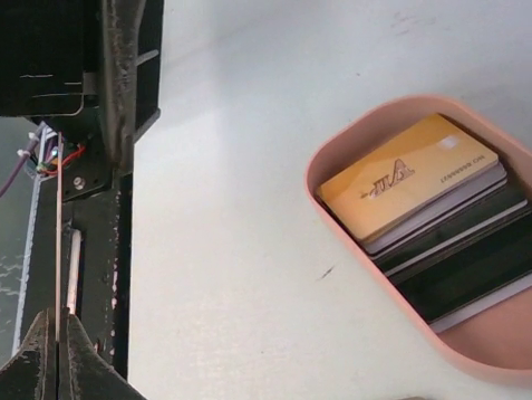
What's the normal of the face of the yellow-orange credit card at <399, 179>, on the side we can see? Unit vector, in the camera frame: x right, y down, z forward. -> [-0.35, -0.54, -0.76]
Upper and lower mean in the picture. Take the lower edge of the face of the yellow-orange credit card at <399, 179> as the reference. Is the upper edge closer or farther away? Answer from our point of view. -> Farther away
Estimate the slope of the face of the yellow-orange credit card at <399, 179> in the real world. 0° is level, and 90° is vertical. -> 5 deg
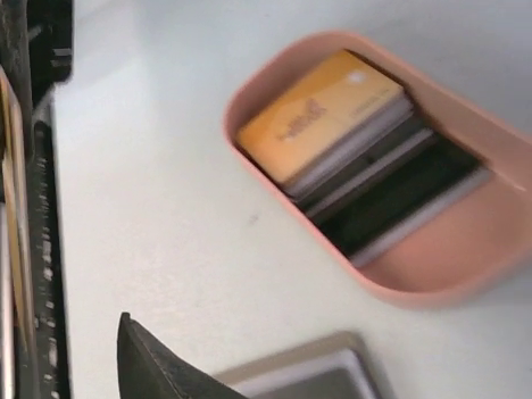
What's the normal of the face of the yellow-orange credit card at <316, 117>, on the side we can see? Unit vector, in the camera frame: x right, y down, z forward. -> [-0.28, -0.44, -0.85]
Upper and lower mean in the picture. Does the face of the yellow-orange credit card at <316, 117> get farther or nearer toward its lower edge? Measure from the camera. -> Nearer
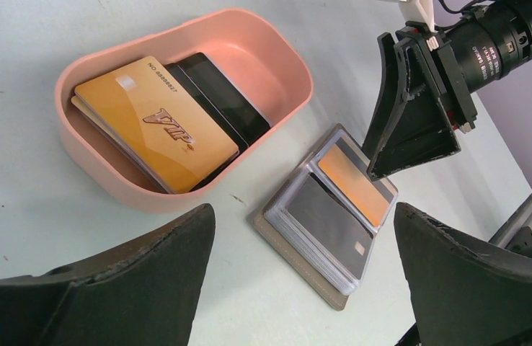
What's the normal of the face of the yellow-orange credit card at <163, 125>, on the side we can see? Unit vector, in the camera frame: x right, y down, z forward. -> [0.42, -0.36, -0.83]
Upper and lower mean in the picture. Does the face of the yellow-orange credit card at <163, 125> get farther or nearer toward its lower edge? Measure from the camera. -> Nearer
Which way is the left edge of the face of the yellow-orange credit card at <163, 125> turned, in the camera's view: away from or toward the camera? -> Toward the camera
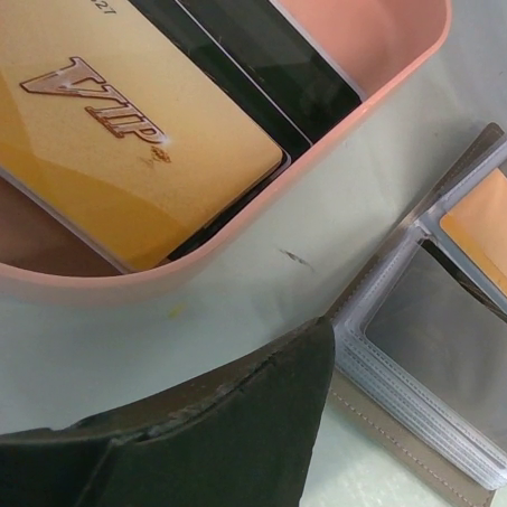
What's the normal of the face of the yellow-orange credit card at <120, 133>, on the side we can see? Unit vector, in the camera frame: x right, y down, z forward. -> [0.17, -0.23, -0.96]
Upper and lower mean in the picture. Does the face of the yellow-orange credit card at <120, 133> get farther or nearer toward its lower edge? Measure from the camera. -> Nearer
